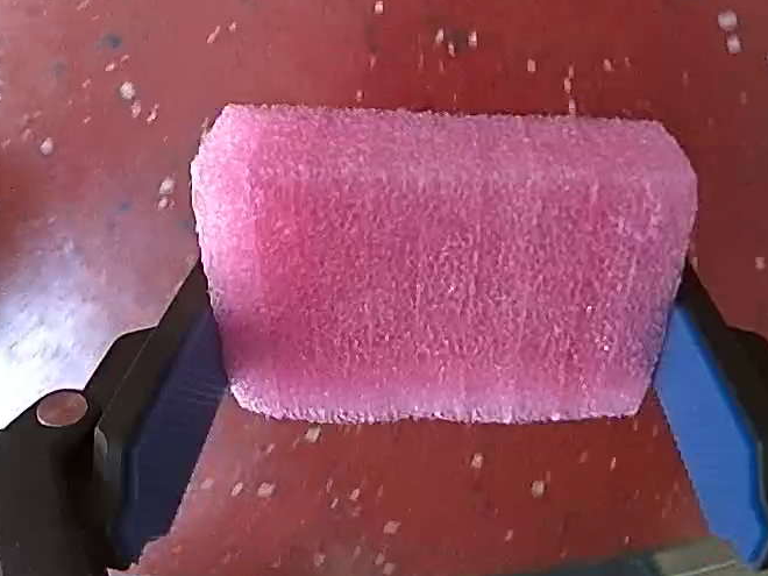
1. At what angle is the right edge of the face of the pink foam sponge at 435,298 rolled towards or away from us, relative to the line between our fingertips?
0°.
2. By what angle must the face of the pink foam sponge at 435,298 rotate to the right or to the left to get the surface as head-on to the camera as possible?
0°.
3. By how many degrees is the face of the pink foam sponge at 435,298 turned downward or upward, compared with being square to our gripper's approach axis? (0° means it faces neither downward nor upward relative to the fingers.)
2° down.
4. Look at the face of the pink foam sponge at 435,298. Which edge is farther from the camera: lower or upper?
Lower.
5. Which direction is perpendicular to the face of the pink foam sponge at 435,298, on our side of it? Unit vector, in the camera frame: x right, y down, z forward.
(-0.07, 0.54, -0.84)
